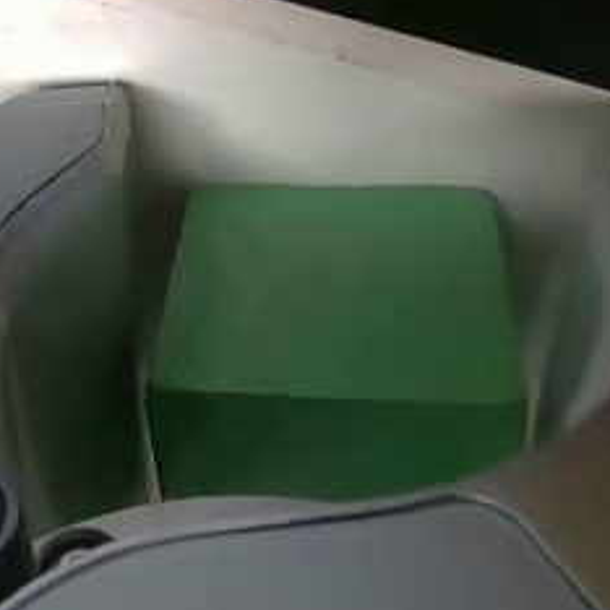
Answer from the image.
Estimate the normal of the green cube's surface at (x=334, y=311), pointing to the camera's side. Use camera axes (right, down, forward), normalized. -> x=0.01, y=-0.70, z=-0.71
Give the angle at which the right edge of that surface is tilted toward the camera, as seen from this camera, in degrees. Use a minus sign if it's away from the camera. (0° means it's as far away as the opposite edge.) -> -3
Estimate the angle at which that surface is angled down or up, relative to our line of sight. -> 44 degrees up.
